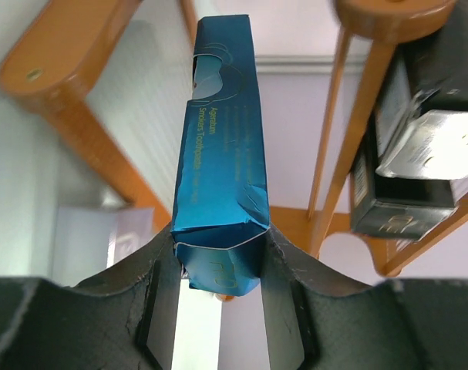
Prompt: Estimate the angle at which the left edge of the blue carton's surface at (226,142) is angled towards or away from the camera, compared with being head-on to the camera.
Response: 2 deg away

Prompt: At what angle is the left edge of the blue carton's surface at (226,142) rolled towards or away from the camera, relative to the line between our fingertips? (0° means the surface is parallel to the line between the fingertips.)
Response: 2 deg away

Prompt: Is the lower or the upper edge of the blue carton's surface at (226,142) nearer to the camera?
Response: lower

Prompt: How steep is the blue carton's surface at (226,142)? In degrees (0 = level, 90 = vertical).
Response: 85 deg

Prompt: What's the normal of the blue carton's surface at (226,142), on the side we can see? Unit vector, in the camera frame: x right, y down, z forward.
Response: (-0.01, -0.58, -0.82)

